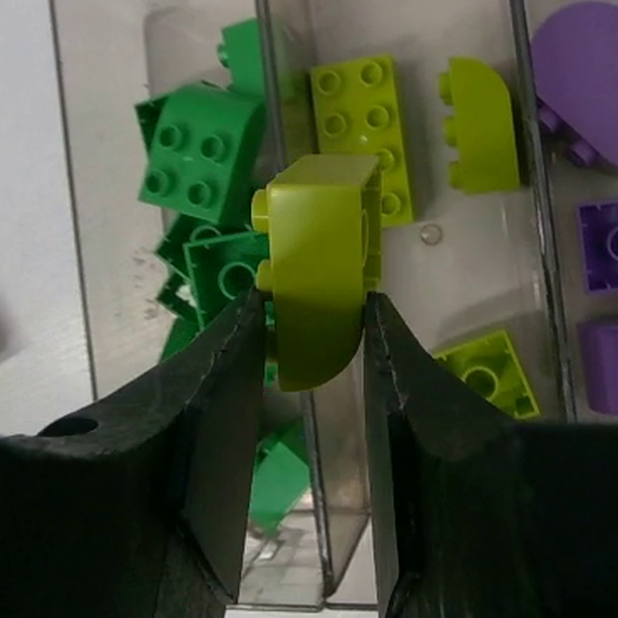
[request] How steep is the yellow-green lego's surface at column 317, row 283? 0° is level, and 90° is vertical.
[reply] 20 deg
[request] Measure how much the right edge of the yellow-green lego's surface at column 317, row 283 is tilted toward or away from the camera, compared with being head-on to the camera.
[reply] toward by 6 deg
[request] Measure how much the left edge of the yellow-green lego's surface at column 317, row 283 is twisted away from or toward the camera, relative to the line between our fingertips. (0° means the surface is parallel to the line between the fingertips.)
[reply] away by 3 deg
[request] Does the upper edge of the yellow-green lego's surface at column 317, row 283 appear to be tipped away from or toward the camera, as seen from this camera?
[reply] toward
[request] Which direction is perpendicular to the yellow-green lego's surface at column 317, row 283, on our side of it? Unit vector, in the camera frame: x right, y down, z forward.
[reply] (-0.10, 0.41, -0.91)
